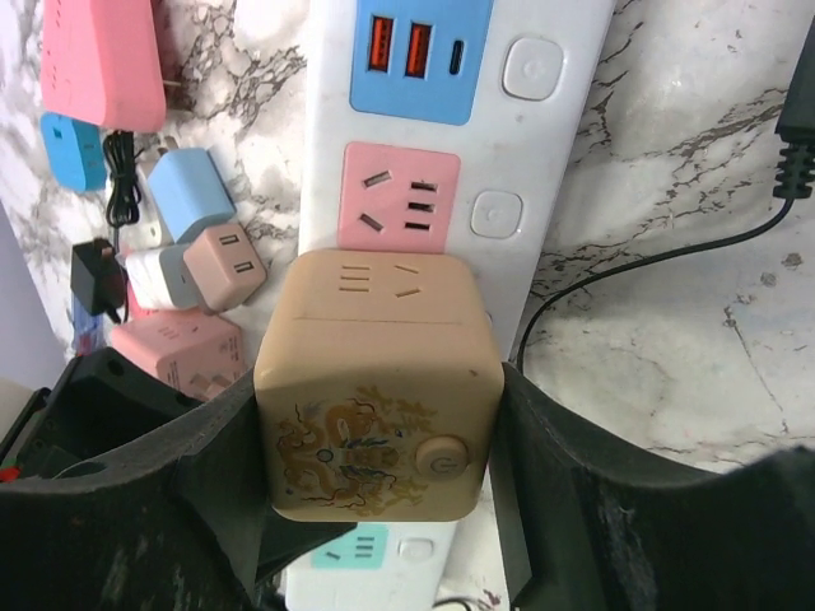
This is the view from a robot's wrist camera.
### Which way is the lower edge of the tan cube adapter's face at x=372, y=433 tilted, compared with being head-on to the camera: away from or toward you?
Away

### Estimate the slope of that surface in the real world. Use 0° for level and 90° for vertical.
40°

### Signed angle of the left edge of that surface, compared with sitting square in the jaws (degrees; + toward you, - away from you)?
3

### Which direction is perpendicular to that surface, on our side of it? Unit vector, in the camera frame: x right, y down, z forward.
(0.04, 0.42, -0.91)

